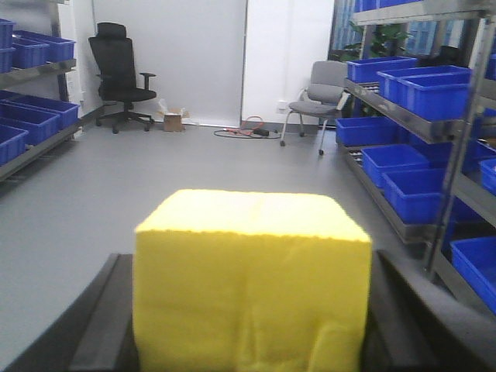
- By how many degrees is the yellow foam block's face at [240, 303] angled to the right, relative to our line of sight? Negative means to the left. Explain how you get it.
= Normal (right, down, forward): [-0.03, 0.23, -0.97]
Result: -3
